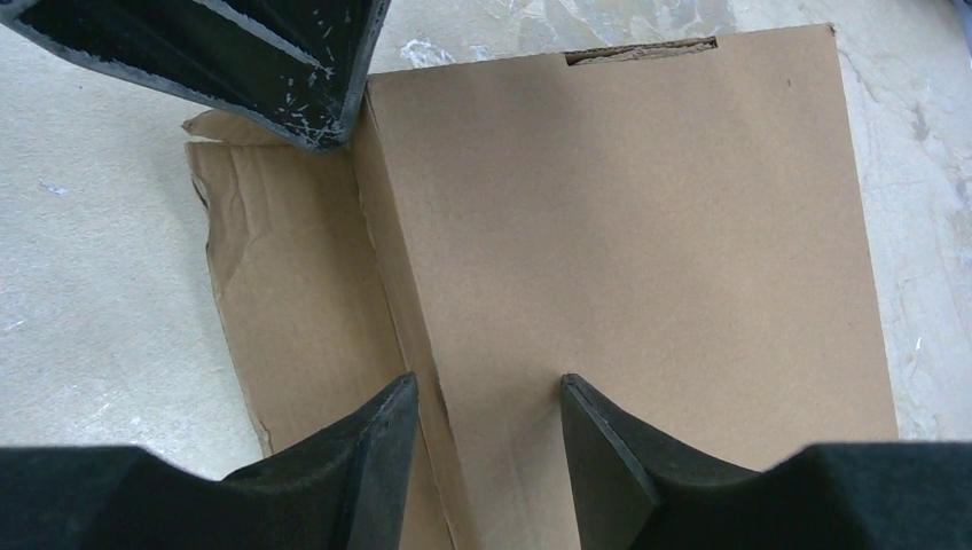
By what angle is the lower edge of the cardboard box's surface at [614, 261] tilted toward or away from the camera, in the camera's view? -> 2 deg toward
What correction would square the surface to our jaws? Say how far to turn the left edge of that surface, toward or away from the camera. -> turn it 19 deg away from the camera
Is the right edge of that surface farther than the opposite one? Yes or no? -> yes
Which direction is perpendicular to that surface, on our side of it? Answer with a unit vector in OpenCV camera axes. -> [0.30, 0.00, -0.95]
